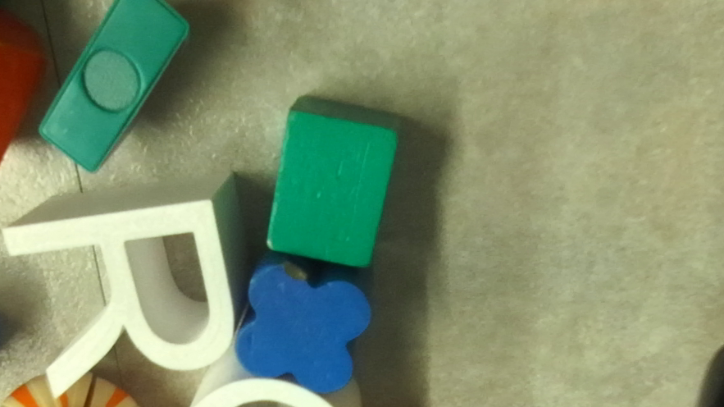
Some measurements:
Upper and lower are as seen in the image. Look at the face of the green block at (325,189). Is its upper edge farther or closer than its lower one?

closer

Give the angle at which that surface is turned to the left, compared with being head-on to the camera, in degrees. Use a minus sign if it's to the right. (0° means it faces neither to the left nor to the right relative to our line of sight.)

5

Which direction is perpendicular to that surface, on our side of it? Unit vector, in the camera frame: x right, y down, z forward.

(-0.06, 0.21, -0.98)

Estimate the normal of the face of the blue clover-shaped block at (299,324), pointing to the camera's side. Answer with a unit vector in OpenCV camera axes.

(-0.05, 0.23, -0.97)

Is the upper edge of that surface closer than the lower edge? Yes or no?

yes

